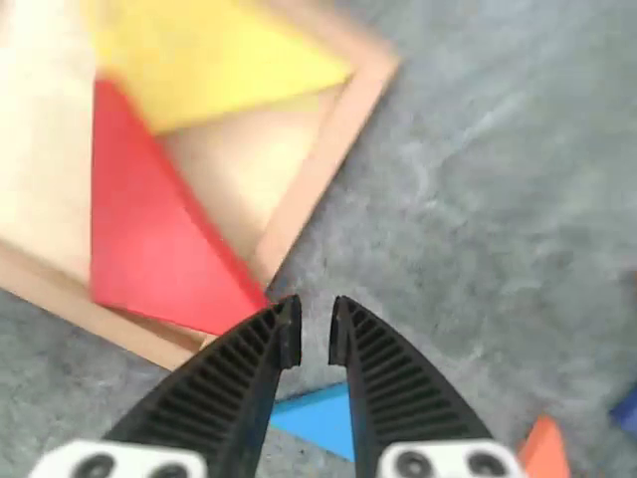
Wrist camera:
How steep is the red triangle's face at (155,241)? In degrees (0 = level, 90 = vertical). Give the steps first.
Normal (right, down, forward): [-0.13, 0.21, -0.97]
Up: [0.00, 0.24, -0.97]
Result: 8°.
